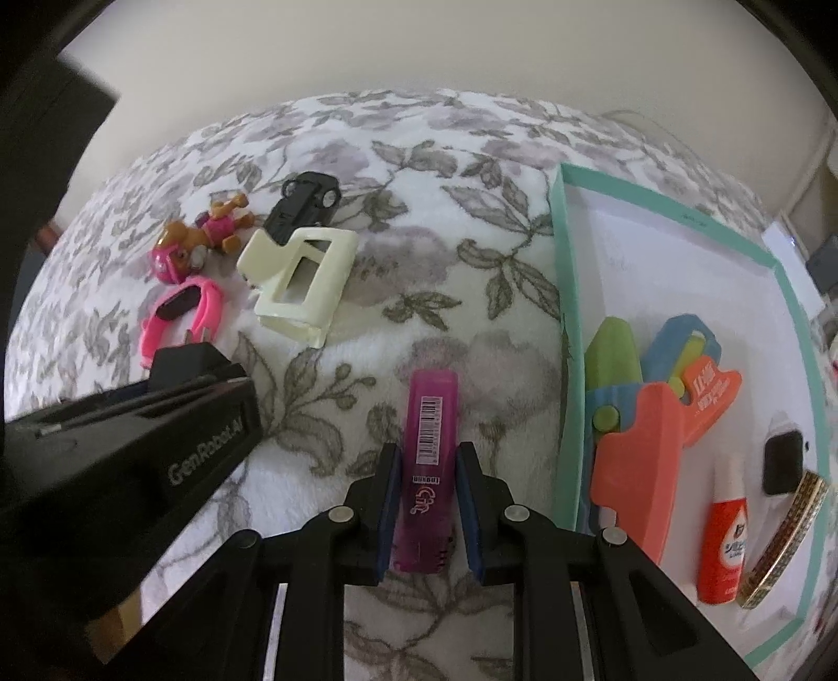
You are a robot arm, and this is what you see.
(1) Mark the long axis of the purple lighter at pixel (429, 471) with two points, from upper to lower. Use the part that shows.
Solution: (435, 369) and (422, 573)
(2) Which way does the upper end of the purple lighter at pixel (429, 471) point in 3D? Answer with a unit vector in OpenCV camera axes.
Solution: (0.07, -0.91, 0.41)
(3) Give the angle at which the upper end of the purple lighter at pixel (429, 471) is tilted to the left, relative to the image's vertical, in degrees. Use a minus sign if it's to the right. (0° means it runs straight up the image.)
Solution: -4
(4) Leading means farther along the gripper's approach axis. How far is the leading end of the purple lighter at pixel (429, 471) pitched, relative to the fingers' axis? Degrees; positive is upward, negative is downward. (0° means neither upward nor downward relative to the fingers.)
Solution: 56
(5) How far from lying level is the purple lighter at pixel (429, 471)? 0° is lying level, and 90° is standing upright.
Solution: 2°.
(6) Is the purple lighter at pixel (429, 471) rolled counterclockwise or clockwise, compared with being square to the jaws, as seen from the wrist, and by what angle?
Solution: 4° clockwise.
